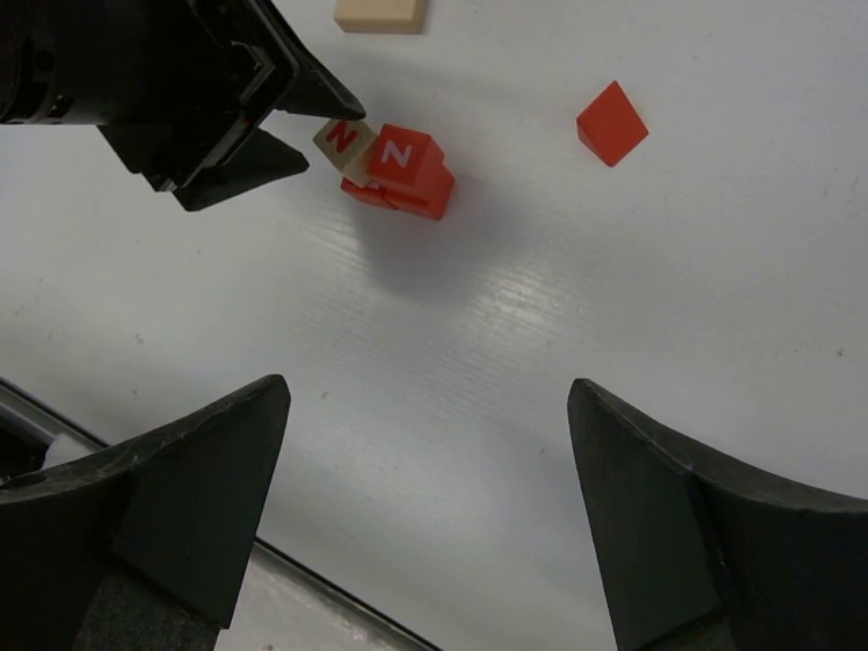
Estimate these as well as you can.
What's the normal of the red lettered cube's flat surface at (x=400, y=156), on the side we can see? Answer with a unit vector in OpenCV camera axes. [-0.28, -0.07, -0.96]
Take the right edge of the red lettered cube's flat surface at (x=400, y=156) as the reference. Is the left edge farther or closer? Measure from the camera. Farther.
